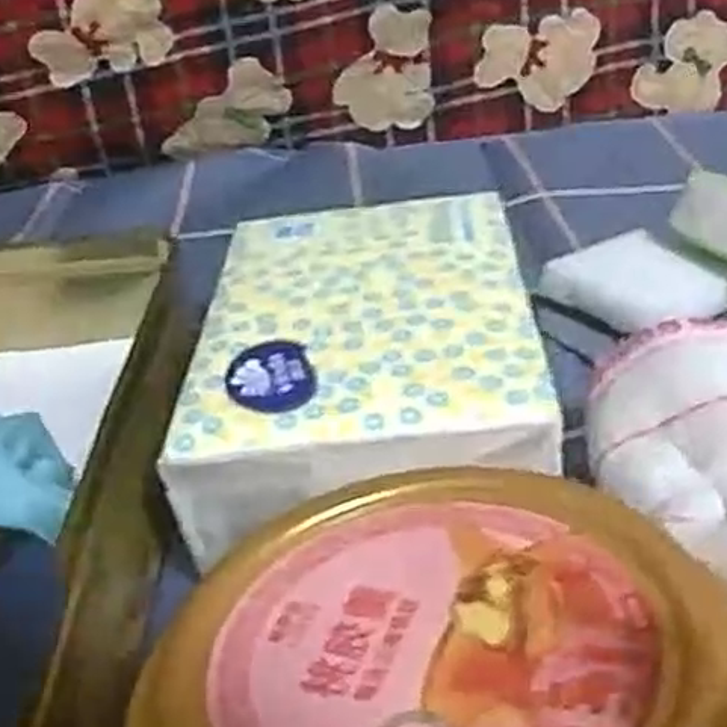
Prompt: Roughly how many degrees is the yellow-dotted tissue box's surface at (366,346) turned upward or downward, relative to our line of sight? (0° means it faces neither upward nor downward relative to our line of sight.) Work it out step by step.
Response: Normal (right, down, forward): x=-0.13, y=-0.81, z=-0.57
Result: Up by 56°.

